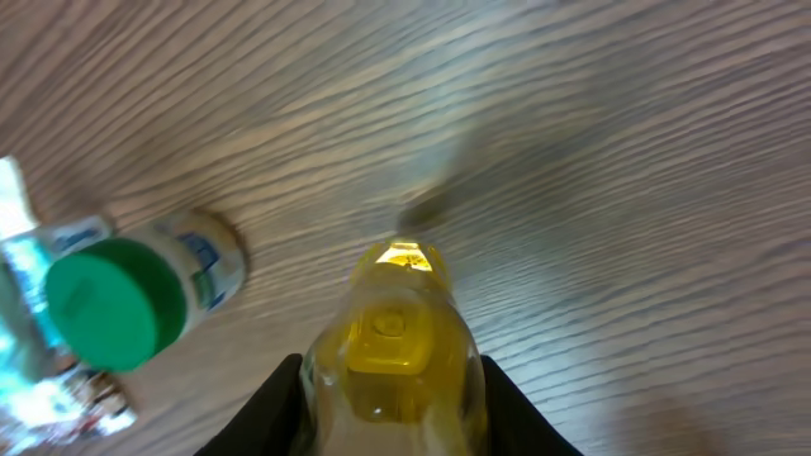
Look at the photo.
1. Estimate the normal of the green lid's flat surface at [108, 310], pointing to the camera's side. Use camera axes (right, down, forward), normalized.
[-0.16, 0.26, -0.95]
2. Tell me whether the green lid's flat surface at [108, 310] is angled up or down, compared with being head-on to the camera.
down
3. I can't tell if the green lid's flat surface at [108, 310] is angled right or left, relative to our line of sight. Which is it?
left
